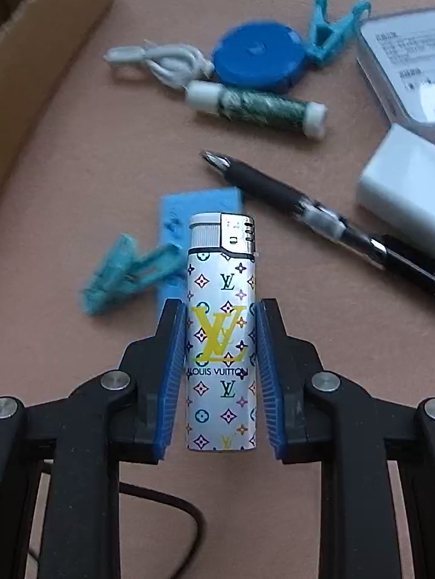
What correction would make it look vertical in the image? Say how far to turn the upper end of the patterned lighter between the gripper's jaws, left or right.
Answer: Turn it 1° right.
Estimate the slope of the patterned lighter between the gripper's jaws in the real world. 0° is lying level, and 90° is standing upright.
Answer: 1°.
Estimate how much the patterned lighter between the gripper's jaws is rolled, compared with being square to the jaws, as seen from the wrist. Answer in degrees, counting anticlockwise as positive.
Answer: 1
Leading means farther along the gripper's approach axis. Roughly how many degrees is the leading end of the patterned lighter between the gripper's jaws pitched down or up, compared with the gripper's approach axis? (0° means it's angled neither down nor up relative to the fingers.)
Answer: 53° up.
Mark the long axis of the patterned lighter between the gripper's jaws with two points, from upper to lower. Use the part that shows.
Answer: (220, 212) and (222, 450)
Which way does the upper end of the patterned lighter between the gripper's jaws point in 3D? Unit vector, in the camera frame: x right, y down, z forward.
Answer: x=-0.01, y=-0.98, z=0.19
